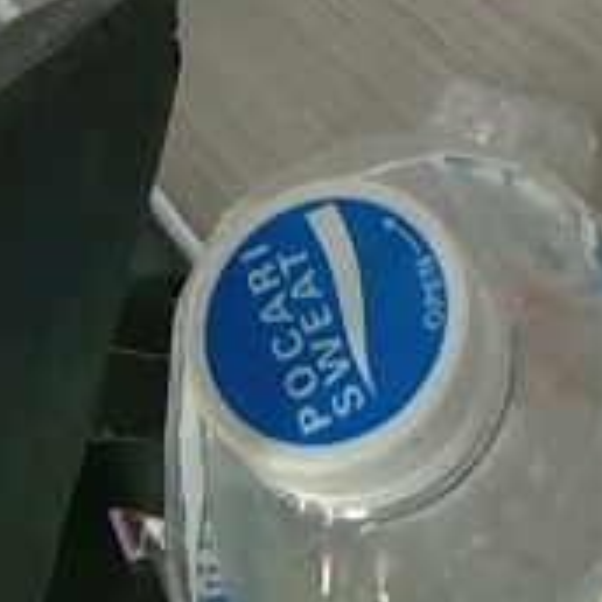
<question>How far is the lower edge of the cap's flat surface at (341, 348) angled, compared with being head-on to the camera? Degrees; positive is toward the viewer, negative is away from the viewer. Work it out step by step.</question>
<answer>Normal (right, down, forward): (-0.22, -0.17, -0.96)
Result: 8</answer>
